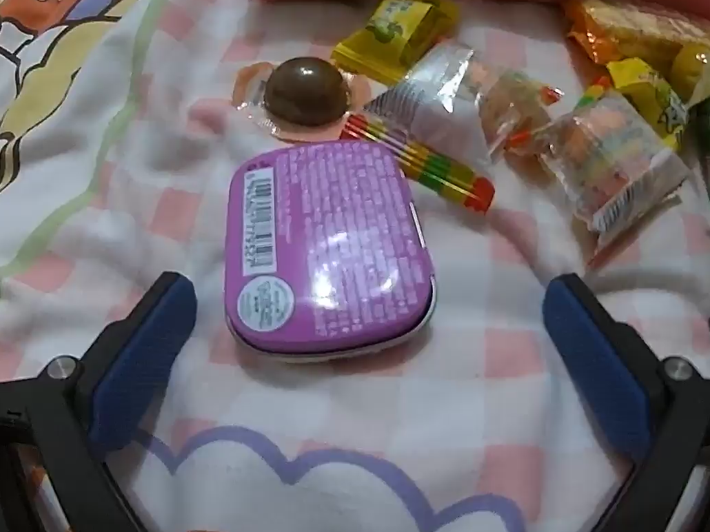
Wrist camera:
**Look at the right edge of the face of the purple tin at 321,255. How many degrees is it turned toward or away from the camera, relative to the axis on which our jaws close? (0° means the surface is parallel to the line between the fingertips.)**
3 degrees toward

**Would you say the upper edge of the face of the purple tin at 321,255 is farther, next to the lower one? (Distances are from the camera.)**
Yes

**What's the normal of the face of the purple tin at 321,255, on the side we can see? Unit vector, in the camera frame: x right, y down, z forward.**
x=-0.07, y=-0.42, z=-0.91

